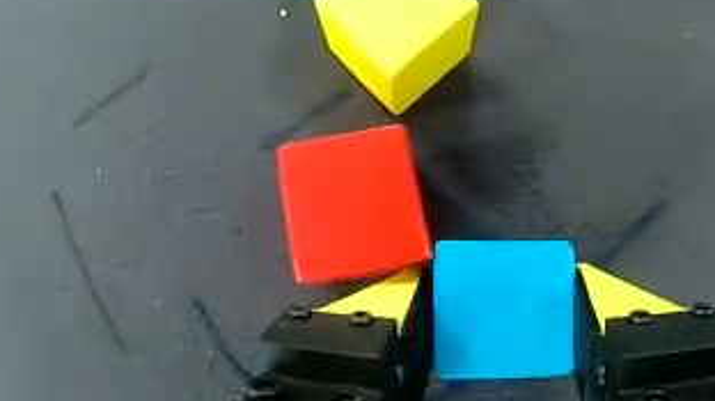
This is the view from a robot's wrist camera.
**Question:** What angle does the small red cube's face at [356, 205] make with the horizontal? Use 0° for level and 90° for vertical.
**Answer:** 4 degrees.

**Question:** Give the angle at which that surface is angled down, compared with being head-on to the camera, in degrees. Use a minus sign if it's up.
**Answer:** -6

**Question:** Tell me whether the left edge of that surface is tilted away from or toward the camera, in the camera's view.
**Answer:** Away.

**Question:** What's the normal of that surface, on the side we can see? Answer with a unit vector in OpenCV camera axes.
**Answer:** (-0.18, -0.12, -0.98)

